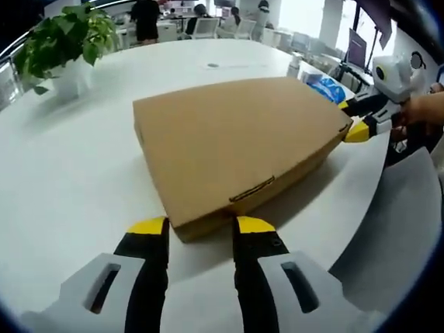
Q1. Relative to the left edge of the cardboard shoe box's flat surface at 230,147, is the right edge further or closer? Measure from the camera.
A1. further

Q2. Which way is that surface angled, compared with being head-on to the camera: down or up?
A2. up

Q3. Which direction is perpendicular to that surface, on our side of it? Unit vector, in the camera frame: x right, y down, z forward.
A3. x=0.14, y=-0.57, z=-0.81

